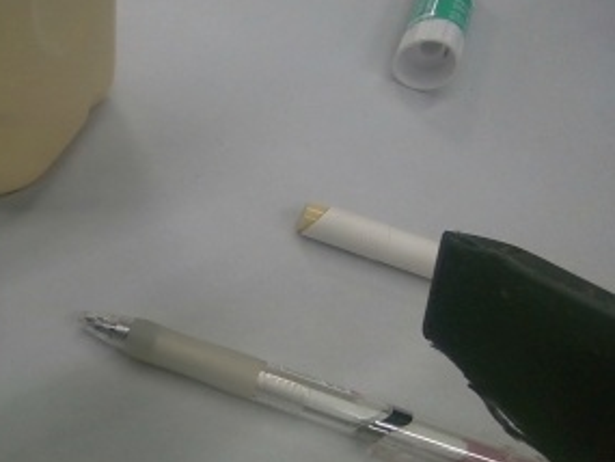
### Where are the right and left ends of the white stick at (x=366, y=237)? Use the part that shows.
(x=437, y=261) and (x=301, y=216)

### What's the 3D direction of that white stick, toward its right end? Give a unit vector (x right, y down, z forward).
[0.93, 0.33, 0.17]

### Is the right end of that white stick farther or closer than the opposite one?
farther

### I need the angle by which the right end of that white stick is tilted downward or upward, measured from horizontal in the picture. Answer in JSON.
{"direction": "down", "degrees": 19}

